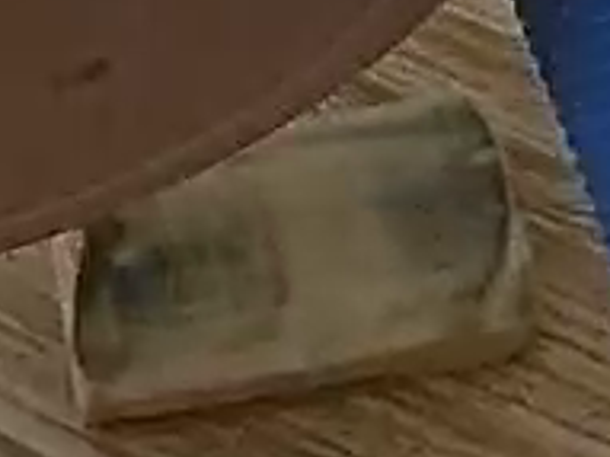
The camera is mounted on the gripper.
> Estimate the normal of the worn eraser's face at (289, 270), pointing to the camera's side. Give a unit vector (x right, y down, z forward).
[0.05, -0.37, -0.93]
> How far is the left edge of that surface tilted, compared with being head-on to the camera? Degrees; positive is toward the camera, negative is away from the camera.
3
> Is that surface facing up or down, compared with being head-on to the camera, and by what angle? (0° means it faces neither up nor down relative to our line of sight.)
20 degrees up.
